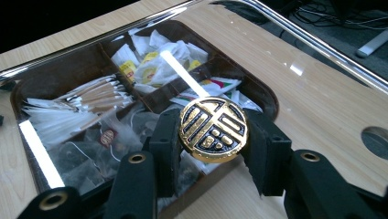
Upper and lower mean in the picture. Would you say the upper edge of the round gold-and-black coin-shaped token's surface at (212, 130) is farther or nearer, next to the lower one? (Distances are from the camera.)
Farther
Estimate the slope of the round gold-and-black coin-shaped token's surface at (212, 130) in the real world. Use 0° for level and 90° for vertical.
3 deg
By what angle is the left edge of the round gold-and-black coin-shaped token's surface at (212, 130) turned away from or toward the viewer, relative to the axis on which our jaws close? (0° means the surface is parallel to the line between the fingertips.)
4 deg away from the viewer
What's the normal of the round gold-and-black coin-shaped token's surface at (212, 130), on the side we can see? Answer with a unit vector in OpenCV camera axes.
(-0.05, -0.54, -0.84)
